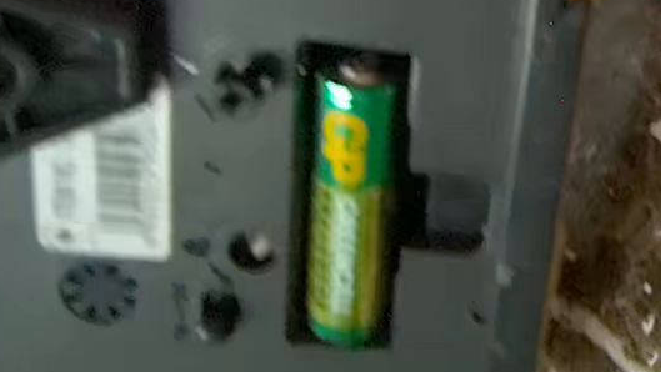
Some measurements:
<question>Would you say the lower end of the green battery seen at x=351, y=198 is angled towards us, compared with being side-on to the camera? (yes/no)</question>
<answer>no</answer>
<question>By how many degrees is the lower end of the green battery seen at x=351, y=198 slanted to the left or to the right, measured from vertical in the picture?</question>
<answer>3° to the left</answer>
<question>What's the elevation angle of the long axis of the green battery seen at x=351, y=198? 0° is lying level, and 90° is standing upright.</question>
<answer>9°</answer>
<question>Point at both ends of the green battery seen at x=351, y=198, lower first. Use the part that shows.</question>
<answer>x=342, y=349 and x=359, y=58</answer>
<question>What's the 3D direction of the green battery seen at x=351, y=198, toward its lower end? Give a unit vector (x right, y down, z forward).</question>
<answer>[0.00, 0.82, 0.58]</answer>
